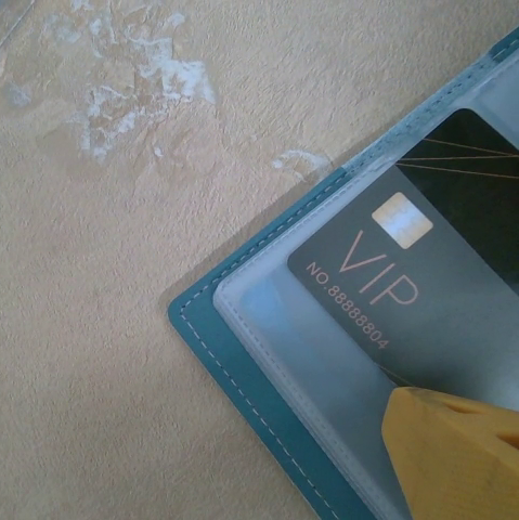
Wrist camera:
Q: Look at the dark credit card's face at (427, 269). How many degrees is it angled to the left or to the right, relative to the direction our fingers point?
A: left by 15°
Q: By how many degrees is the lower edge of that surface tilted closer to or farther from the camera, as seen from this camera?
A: closer by 5°
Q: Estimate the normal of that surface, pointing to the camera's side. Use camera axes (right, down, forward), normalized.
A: (-0.02, -0.09, -1.00)
